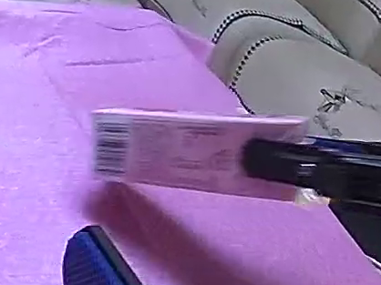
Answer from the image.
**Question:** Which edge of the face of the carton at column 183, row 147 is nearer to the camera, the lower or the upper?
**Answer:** the upper edge

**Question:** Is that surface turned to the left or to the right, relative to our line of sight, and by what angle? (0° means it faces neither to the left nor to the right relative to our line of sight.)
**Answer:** 16 degrees to the left

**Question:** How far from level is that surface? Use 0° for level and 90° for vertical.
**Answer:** 85 degrees

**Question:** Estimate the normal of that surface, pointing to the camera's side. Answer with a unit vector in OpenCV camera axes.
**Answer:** [-0.25, 0.31, -0.92]

